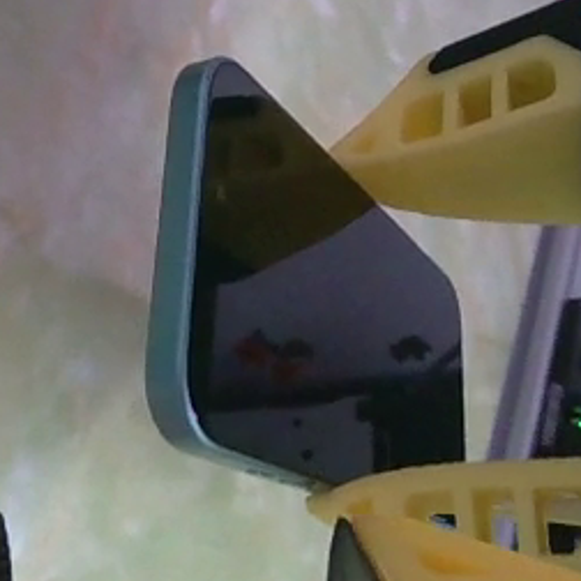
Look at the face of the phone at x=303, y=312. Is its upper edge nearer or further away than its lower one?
further away
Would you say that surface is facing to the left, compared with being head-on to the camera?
no
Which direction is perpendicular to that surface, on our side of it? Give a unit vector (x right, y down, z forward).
[0.89, -0.11, -0.44]
